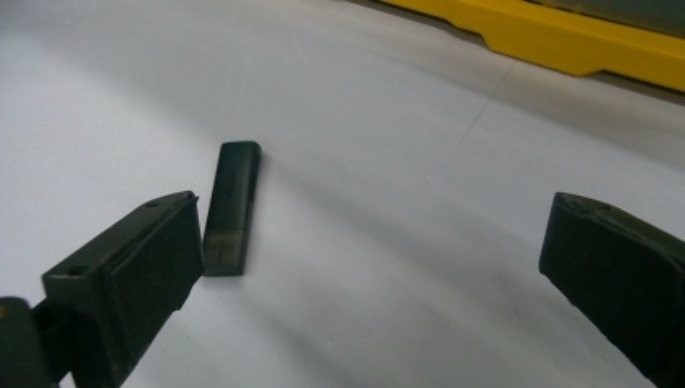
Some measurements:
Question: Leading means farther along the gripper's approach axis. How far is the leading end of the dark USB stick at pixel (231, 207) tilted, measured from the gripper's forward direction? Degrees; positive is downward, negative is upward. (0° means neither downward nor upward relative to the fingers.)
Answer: -40

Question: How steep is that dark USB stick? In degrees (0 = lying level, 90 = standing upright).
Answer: 3 degrees

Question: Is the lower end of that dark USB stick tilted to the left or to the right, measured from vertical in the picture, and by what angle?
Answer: left by 9 degrees

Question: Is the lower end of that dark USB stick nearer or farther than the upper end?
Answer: nearer

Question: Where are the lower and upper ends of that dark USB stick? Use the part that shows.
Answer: (219, 276) and (242, 139)

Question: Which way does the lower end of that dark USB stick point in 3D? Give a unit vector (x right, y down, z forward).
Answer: x=0.02, y=0.85, z=-0.52

